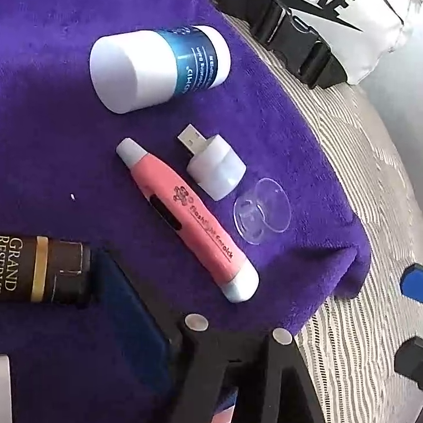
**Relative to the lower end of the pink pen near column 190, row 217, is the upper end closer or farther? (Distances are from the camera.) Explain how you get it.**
Ends: upper column 121, row 142; lower column 251, row 297
Axis, lower to upper (right, down, forward): [-0.67, -0.72, -0.17]
Result: closer

